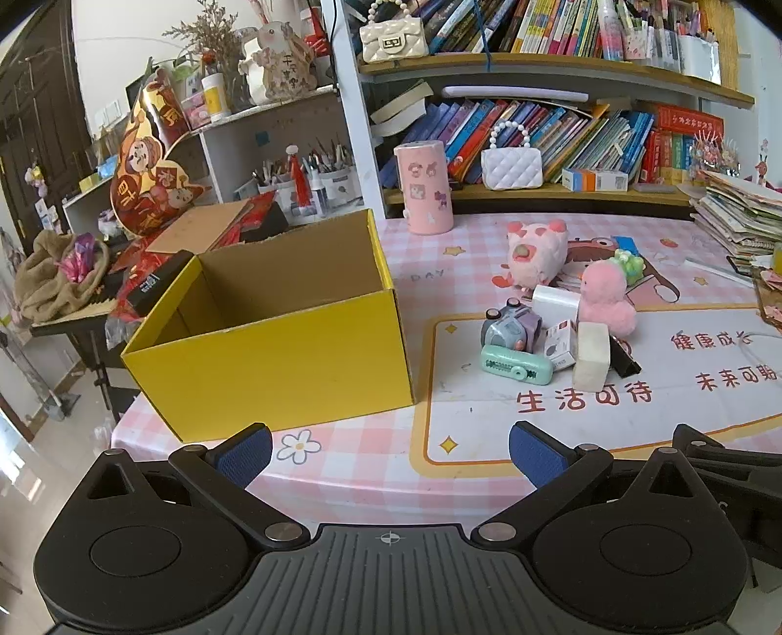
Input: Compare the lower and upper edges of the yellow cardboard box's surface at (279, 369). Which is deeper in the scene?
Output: the lower edge
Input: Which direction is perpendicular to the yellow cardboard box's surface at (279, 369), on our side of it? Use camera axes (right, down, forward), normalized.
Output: (0.13, 0.55, -0.83)
